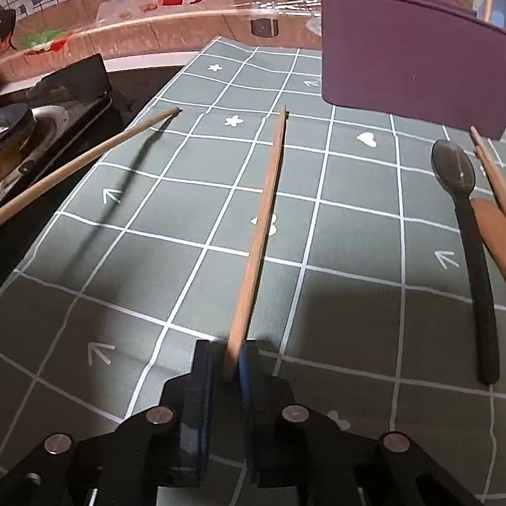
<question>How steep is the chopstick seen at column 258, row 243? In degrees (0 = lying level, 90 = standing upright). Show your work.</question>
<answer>Ends: lower column 227, row 381; upper column 285, row 105
Axis, upper to lower (right, down, forward): x=-0.17, y=0.78, z=-0.60
Up: x=-0.03, y=-0.62, z=-0.79
Result: 0 degrees.</answer>
